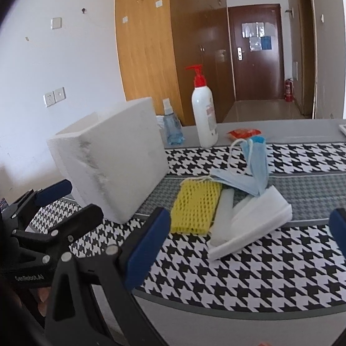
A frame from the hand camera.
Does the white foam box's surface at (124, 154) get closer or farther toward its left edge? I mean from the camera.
Closer
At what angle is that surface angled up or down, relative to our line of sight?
1 degree down
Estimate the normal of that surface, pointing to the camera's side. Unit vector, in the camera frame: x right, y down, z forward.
[0.84, 0.05, -0.54]
